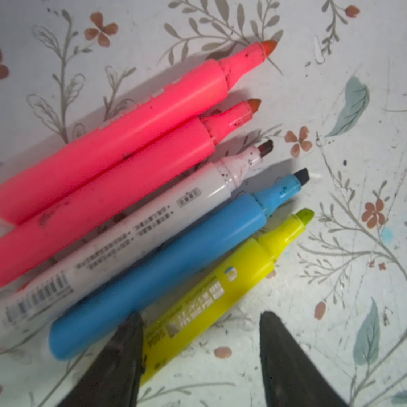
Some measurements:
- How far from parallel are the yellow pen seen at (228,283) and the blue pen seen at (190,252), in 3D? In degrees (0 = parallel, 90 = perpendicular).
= 7°
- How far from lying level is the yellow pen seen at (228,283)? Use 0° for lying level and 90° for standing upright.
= 4°
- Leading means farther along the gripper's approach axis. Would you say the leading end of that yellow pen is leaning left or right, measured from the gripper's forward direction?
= right
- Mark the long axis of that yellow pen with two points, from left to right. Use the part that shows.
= (133,368) and (310,209)
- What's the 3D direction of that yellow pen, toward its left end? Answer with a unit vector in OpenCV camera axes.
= (-0.78, 0.62, -0.06)
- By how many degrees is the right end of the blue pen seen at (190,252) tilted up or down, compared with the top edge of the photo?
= 34° up
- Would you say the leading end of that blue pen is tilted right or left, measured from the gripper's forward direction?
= right
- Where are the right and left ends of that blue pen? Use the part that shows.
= (307,171) and (43,353)
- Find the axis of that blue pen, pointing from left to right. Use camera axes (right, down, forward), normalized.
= (0.84, -0.54, 0.00)
